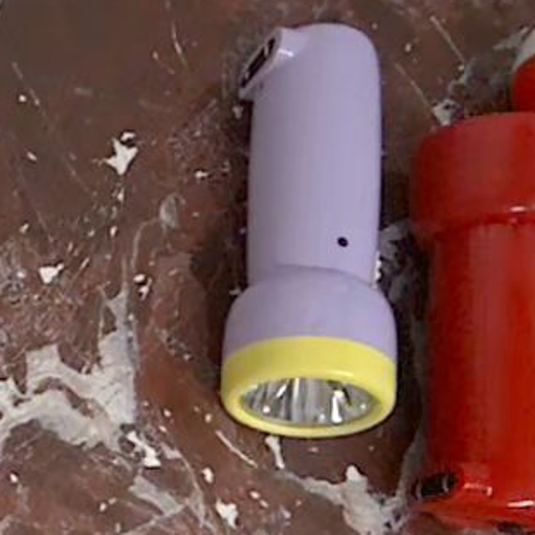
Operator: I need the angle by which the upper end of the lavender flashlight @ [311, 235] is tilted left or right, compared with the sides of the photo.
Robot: Right by 3°
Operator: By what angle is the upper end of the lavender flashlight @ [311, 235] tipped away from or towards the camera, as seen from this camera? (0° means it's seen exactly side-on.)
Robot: Away from the camera by 34°
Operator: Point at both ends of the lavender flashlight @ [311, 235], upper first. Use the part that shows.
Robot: [321, 24] and [301, 437]
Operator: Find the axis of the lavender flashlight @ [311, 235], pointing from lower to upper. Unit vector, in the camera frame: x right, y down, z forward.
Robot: [0.03, -0.85, 0.53]
